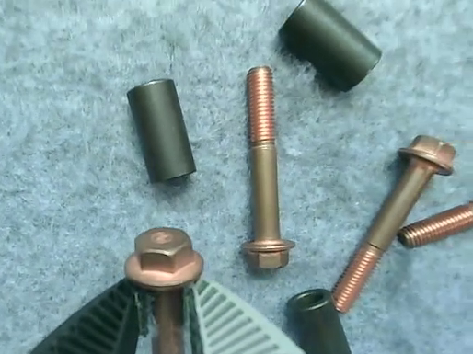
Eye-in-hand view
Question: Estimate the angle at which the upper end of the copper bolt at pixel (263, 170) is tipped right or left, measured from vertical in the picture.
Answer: Left by 2 deg.

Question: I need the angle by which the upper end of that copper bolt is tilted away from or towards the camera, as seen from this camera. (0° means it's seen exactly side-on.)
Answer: Away by 5 deg.

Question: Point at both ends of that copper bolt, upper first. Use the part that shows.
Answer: (260, 66) and (267, 268)

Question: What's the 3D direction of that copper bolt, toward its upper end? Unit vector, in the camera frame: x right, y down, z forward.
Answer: (-0.05, -1.00, 0.07)

